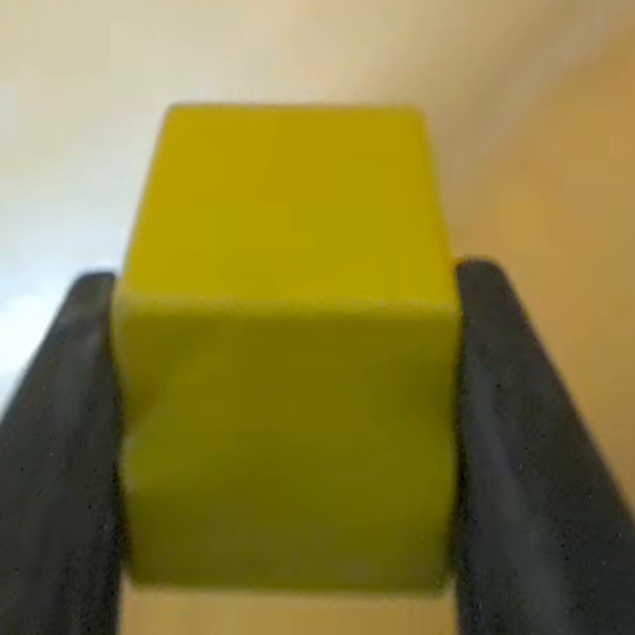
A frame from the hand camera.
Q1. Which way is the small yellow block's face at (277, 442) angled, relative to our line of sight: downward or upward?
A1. down

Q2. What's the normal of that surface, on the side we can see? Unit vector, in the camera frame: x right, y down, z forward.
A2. (0.02, 0.53, -0.85)

